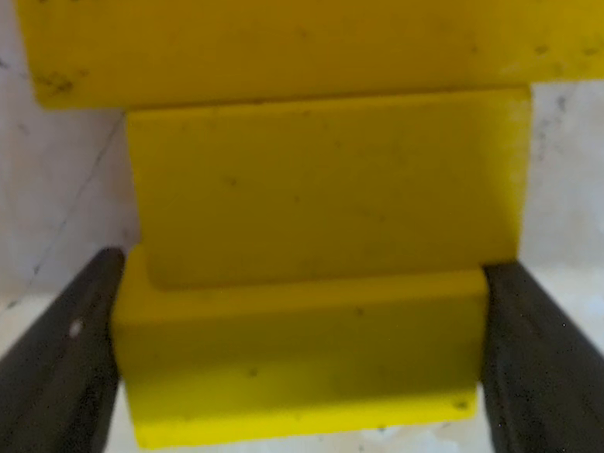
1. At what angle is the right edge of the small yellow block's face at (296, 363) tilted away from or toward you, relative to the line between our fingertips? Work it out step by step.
Normal (right, down, forward): x=0.06, y=0.68, z=-0.73
Line between the fingertips: x=1.00, y=-0.01, z=0.00
Result: 3 degrees away from me
